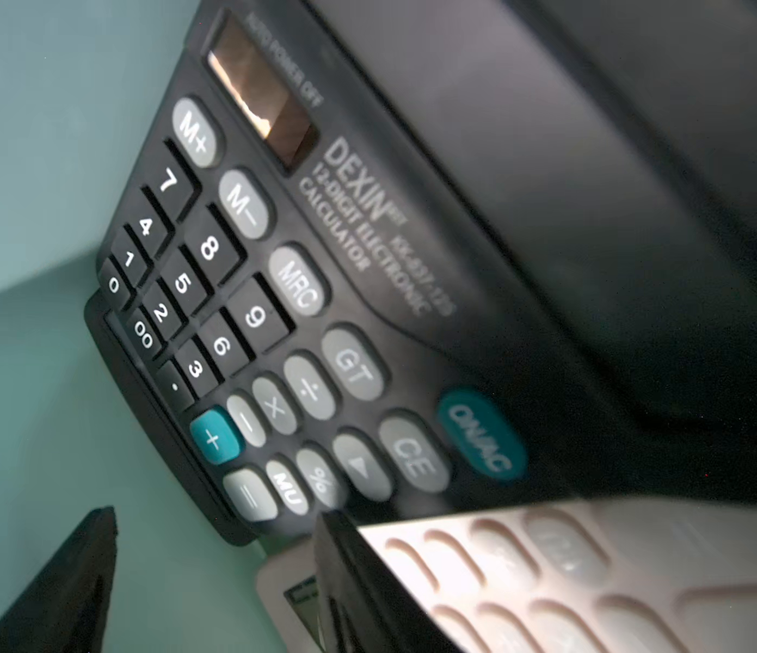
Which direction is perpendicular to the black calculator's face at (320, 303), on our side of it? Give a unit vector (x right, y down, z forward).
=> x=-0.30, y=0.36, z=-0.89
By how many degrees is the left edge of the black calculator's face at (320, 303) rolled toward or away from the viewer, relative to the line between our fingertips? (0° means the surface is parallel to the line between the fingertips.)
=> 38 degrees away.
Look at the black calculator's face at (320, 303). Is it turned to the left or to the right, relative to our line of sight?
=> Left.
